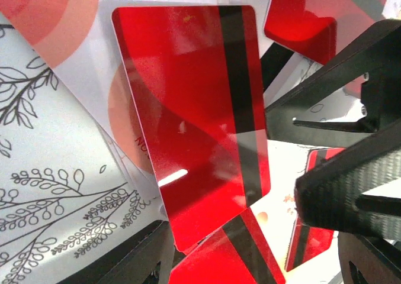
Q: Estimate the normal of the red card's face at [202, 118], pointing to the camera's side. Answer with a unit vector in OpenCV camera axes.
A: [0.49, 0.25, -0.83]
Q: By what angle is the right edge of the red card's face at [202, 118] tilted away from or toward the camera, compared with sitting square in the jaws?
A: 41° away from the camera.
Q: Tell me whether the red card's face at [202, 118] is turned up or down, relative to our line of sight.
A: Down.
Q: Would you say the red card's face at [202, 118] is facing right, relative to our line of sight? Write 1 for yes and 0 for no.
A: 1
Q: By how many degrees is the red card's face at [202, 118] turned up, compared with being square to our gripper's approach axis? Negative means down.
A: 5
